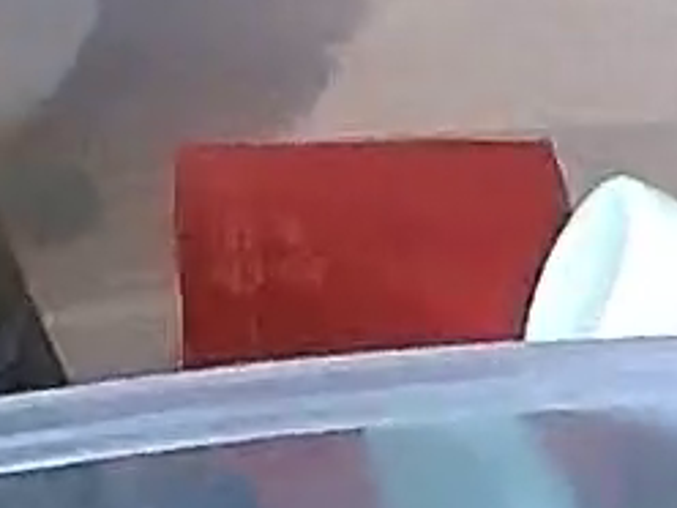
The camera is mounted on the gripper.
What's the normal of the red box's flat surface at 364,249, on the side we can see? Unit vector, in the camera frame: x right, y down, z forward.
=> x=0.06, y=-0.77, z=-0.64
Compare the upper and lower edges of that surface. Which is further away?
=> upper
